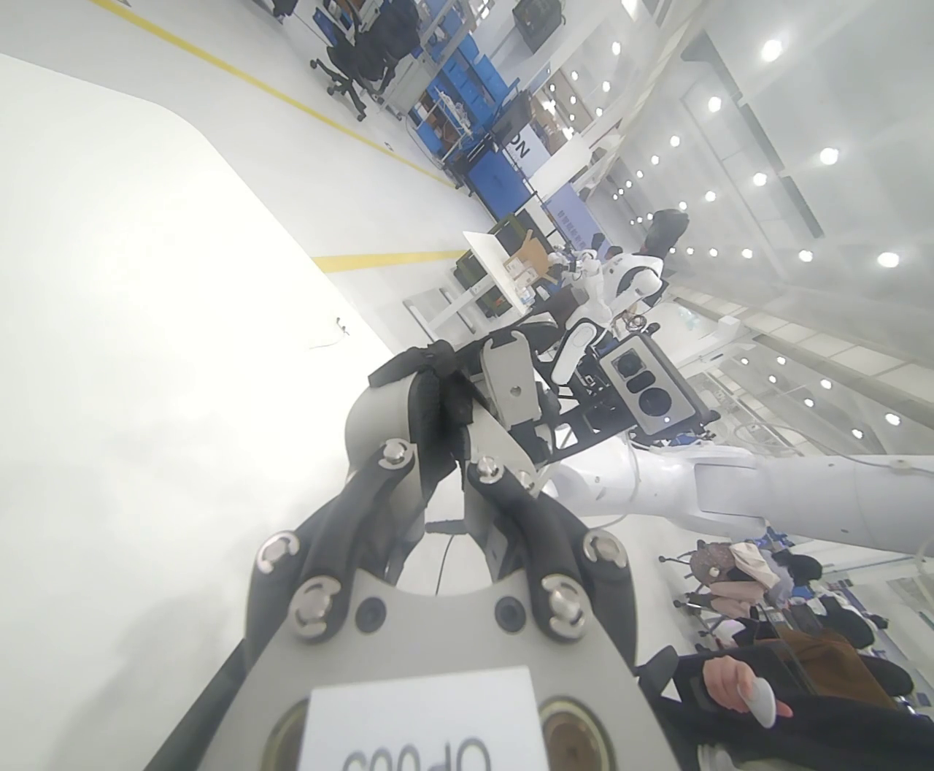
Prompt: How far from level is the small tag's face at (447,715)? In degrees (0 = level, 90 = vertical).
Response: 48°

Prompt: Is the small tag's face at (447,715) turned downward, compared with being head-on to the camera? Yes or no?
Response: no

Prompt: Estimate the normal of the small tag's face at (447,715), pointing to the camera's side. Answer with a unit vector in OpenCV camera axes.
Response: x=0.02, y=-0.85, z=-0.53

